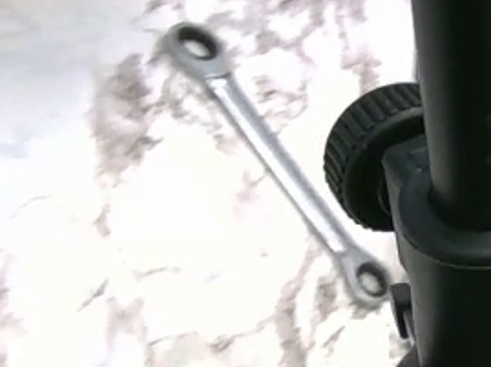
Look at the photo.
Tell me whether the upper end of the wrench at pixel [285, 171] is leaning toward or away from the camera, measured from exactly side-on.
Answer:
away
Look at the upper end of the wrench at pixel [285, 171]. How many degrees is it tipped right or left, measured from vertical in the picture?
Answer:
37° left
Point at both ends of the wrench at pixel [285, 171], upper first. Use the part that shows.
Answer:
[175, 25] and [383, 301]
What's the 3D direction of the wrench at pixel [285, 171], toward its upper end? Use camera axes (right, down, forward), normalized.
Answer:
[-0.56, -0.79, 0.27]
